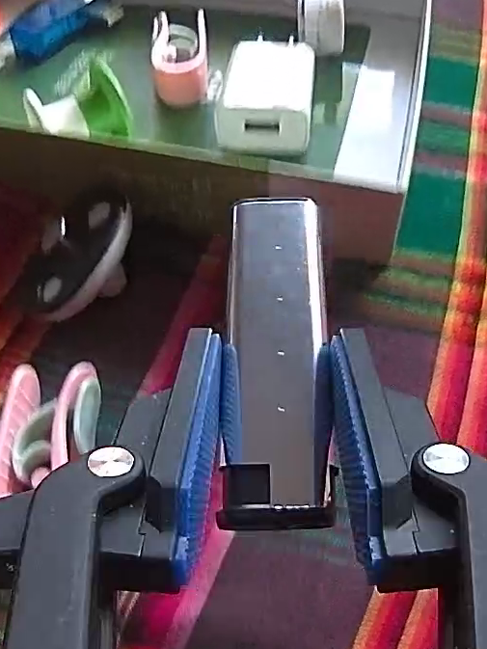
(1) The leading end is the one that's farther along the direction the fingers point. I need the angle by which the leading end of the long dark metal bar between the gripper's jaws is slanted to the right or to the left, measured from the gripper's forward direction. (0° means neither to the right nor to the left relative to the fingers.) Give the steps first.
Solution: Ends: upper 270,198; lower 281,527
Axis, lower to upper (right, down, forward): [0.00, -0.87, 0.49]
Fingers: [0.04, -0.45, 0.89]
Result: to the left by 2°
